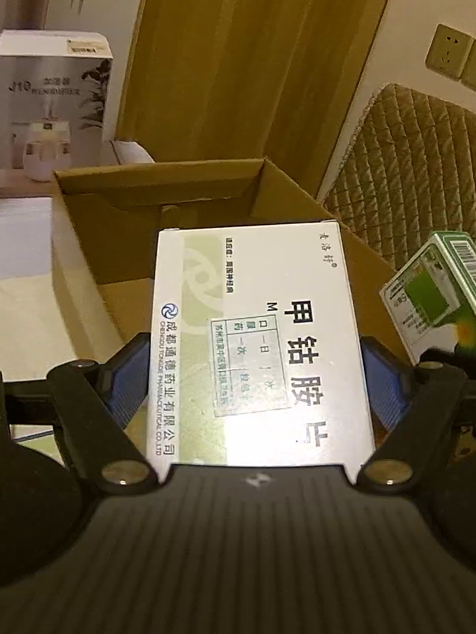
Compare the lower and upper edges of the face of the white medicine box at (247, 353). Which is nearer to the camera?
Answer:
The lower edge.
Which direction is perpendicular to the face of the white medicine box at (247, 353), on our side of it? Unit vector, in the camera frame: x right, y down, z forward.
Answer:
[-0.02, -0.42, -0.91]
